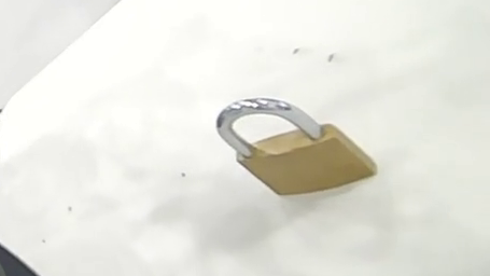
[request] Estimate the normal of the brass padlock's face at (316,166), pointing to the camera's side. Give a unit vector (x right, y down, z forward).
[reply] x=-0.09, y=0.72, z=-0.69
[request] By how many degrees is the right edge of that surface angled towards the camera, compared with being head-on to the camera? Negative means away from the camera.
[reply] 4
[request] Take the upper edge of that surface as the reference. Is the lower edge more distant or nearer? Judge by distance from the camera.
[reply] more distant
